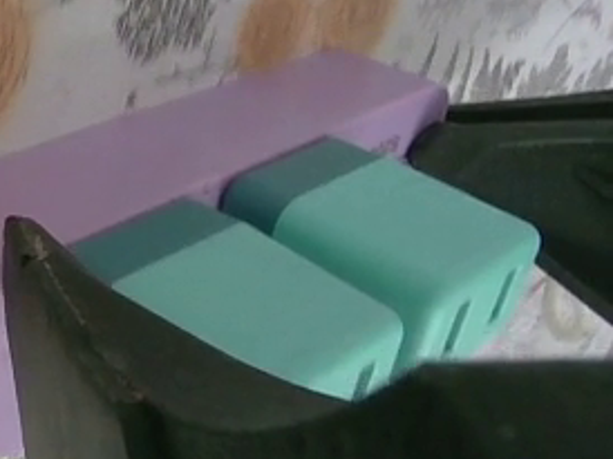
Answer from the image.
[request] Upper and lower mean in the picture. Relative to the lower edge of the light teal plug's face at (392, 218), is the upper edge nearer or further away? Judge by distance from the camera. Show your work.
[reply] Normal (right, down, forward): [0.23, -0.83, -0.51]
Result: further away
